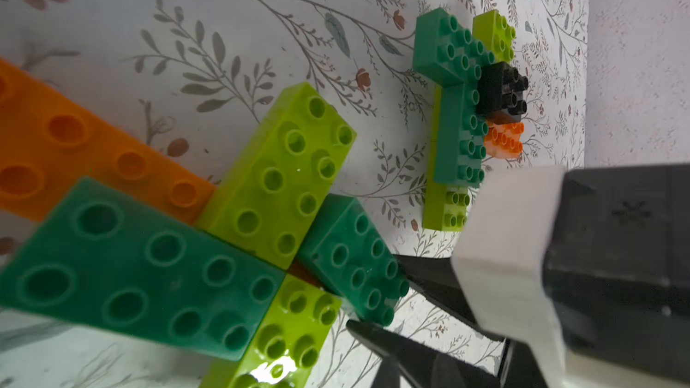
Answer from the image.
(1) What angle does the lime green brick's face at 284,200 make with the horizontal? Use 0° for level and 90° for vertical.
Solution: 6°
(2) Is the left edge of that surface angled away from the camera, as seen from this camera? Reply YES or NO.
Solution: NO
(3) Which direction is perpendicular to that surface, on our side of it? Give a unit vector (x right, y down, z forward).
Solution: (0.55, -0.03, -0.84)
